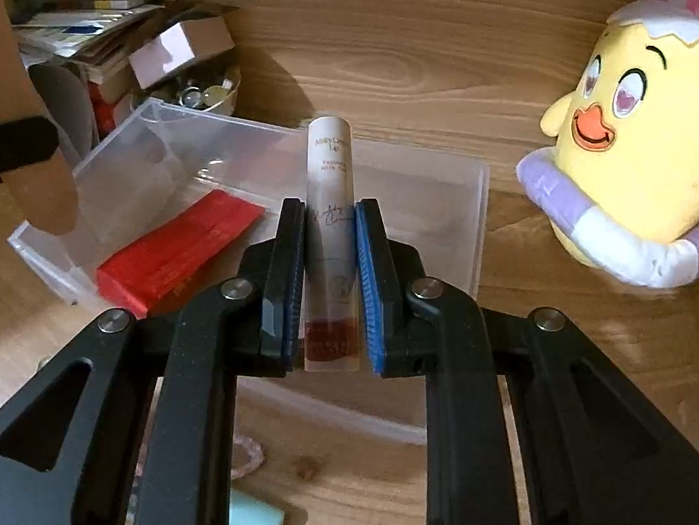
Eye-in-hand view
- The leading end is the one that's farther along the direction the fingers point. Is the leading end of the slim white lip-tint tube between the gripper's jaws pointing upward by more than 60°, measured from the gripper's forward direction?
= no
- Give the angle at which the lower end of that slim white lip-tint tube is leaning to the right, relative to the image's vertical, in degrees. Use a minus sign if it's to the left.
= 1
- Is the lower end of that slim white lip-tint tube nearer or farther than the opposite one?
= nearer
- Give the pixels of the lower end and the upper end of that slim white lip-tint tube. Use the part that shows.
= x=334, y=370 and x=328, y=116
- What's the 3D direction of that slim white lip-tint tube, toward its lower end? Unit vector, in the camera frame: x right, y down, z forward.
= [0.04, 0.96, -0.29]
